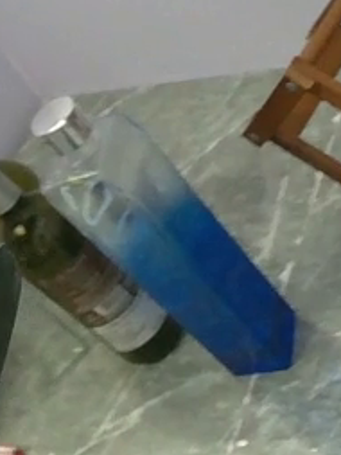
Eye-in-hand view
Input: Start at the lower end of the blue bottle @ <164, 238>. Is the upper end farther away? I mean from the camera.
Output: nope
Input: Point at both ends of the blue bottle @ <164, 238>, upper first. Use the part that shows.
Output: <39, 110> and <288, 365>
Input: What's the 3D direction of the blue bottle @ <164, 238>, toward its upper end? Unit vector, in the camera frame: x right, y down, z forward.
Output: (-0.55, -0.58, -0.59)
